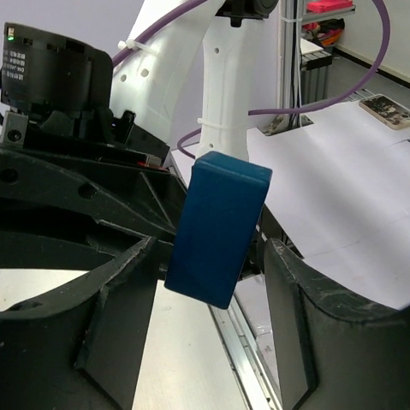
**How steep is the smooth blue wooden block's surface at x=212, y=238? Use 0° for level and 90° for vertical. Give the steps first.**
Normal (right, down, forward): x=-0.25, y=0.27, z=-0.93
Up: x=-0.12, y=-0.73, z=-0.68
Result: 63°.

